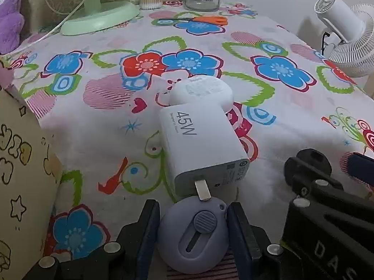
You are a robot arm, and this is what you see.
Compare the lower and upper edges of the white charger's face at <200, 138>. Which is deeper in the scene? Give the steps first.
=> Normal (right, down, forward): (0.00, -0.66, -0.75)
Result: upper
